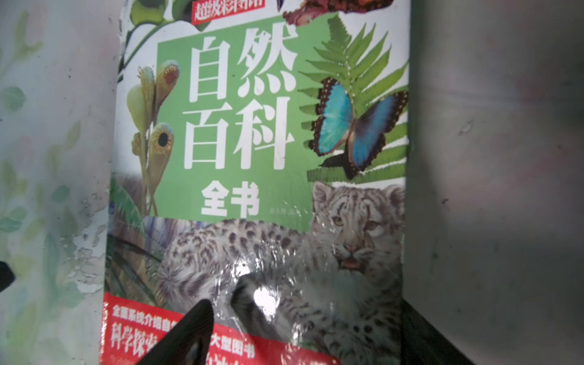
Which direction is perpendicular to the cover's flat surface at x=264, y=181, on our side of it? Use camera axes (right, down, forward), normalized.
x=-0.31, y=-0.10, z=-0.95
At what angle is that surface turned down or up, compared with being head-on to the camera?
6° up.
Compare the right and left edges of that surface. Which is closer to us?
Right.
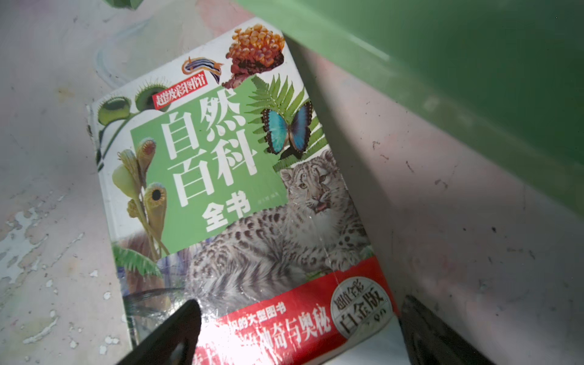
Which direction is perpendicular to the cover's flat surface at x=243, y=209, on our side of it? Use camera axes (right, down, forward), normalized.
x=-0.16, y=-0.17, z=-0.97
